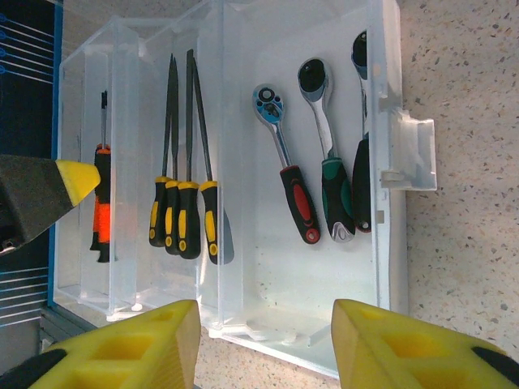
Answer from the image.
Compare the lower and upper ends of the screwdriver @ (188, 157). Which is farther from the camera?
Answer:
Upper.
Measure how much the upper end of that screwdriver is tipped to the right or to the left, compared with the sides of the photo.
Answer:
1° right.
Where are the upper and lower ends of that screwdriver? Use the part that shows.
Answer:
(190, 49) and (188, 258)
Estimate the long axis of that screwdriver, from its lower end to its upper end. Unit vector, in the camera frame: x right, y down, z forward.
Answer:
[-0.03, -0.99, 0.17]
